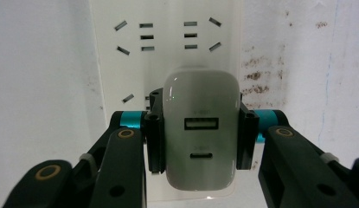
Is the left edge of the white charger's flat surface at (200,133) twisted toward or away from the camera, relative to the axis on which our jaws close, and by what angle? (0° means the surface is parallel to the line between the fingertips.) away from the camera by 1 degree
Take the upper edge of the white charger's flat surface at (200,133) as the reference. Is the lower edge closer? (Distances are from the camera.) nope
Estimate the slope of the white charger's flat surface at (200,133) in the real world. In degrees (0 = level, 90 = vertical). 5 degrees
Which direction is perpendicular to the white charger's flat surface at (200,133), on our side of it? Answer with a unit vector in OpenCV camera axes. (0.02, 0.15, -0.99)
